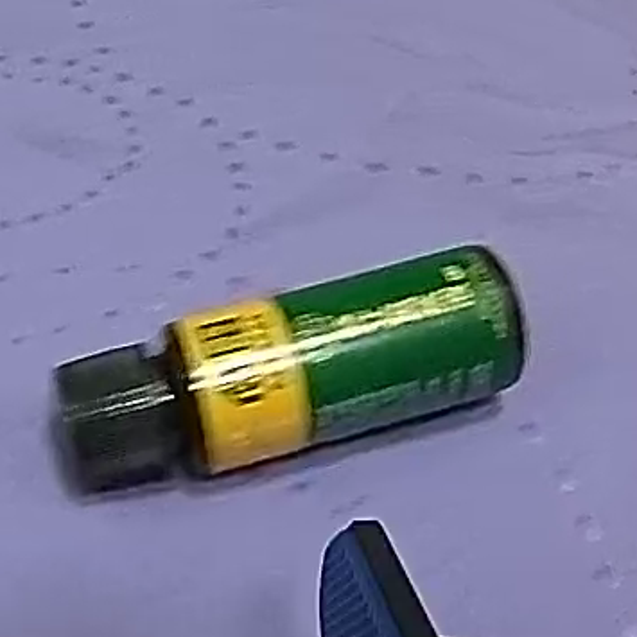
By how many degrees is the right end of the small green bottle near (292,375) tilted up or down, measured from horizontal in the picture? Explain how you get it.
Ends: right (518,304); left (64,442)
Result: 17° up

